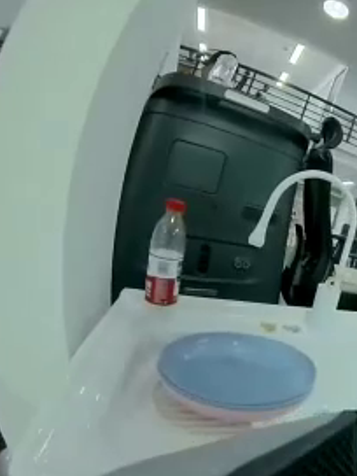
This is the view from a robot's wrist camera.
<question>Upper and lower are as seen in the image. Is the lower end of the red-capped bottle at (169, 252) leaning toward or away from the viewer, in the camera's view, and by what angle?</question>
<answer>away from the viewer by 5 degrees</answer>
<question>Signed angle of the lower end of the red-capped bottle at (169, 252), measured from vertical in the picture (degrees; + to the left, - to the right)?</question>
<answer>6</answer>
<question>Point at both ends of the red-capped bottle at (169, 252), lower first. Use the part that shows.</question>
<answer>(166, 305) and (176, 199)</answer>
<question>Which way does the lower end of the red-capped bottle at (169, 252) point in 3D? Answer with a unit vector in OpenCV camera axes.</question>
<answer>[-0.12, 0.99, 0.03]</answer>
